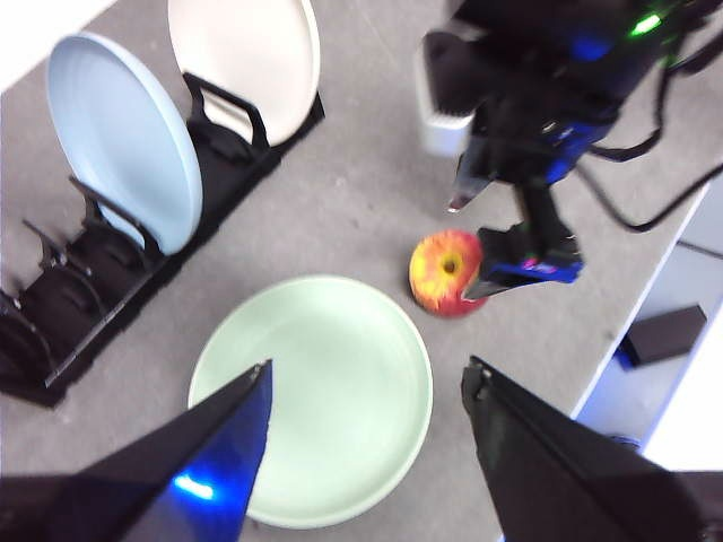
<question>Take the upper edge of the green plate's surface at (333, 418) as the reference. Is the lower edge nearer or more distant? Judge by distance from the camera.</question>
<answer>Nearer.</answer>
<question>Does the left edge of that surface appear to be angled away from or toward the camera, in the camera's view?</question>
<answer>Away.</answer>
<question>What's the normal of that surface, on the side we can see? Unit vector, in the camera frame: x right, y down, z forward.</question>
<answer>[-0.16, -0.47, -0.87]</answer>
